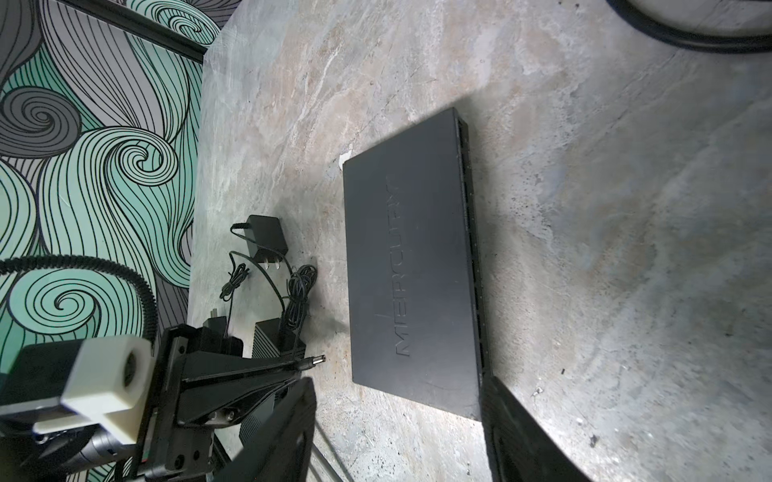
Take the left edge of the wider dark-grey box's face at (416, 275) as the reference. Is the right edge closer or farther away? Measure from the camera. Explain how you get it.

Normal (right, down, forward): [-0.69, -0.03, -0.72]
Result: closer

